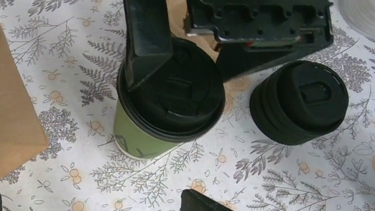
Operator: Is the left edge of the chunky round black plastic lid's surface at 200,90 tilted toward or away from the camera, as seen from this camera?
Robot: toward the camera
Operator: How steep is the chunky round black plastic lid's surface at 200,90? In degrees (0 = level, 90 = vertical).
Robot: 5°
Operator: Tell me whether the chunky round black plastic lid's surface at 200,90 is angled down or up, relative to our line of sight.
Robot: up
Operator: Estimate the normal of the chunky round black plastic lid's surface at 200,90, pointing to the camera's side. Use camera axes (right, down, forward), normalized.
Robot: x=0.42, y=-0.41, z=-0.81
